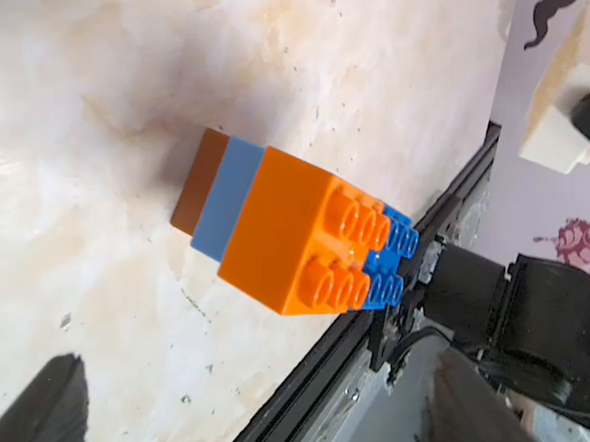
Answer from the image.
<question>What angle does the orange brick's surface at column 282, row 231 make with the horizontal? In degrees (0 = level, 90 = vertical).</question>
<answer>87 degrees</answer>
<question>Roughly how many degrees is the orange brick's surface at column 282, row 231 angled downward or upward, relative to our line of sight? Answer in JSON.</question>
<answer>{"direction": "up", "degrees": 7}</answer>
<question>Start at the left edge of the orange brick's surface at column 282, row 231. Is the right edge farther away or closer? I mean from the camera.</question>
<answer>Closer</answer>
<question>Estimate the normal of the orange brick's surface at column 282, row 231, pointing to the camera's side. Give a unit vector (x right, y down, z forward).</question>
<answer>(-0.29, -0.14, -0.95)</answer>
